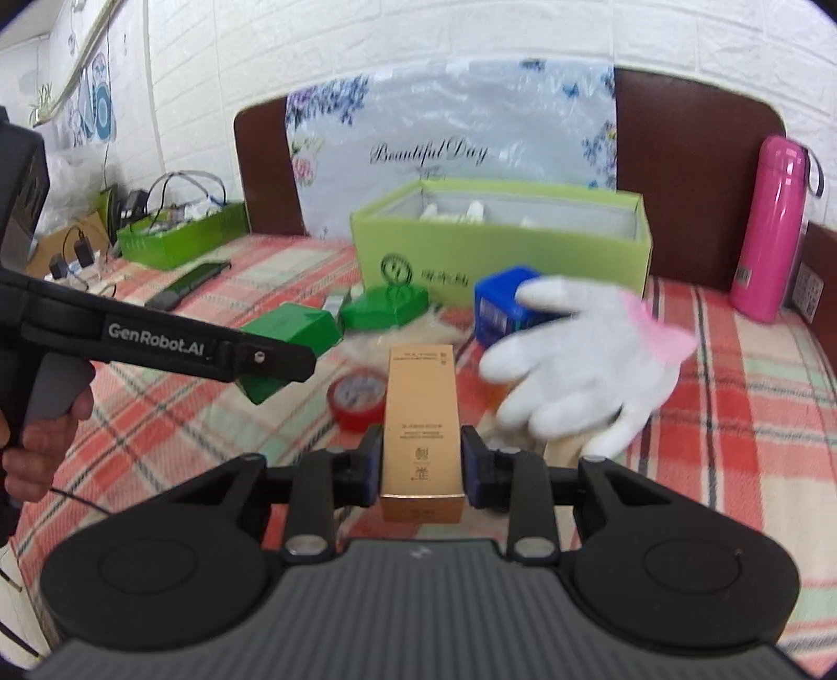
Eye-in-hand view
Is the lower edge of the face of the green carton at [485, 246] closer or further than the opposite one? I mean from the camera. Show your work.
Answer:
Normal (right, down, forward): (-0.45, 0.56, -0.69)
Result: Further
